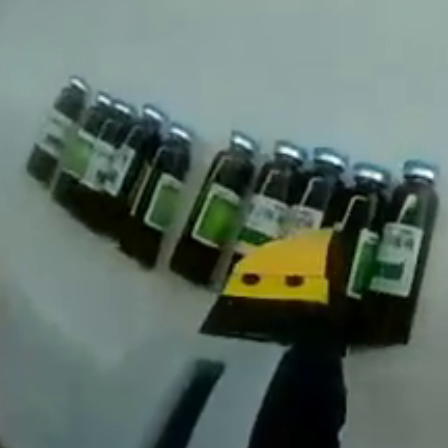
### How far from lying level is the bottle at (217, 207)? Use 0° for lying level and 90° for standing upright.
0°

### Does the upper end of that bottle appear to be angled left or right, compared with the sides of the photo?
right

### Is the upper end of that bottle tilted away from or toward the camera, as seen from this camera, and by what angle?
away by 2°

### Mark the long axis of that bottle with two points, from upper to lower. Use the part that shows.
(248, 137) and (189, 278)

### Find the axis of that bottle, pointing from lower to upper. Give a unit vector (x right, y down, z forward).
x=0.41, y=-0.91, z=0.00

